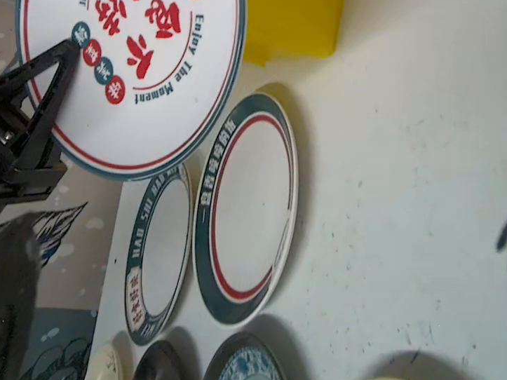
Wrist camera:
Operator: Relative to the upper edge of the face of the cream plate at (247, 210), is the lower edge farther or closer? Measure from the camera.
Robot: Closer.
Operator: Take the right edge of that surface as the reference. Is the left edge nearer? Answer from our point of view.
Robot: No.
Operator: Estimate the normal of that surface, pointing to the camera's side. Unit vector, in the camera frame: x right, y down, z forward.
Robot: x=-0.84, y=-0.14, z=-0.53
